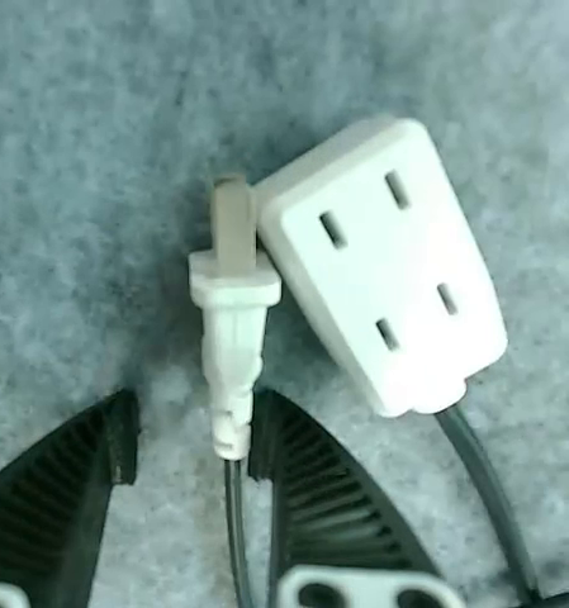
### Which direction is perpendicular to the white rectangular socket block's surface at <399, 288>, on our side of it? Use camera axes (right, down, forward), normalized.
x=0.25, y=0.27, z=-0.93

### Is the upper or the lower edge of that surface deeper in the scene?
The lower edge.

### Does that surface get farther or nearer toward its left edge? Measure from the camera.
Nearer.

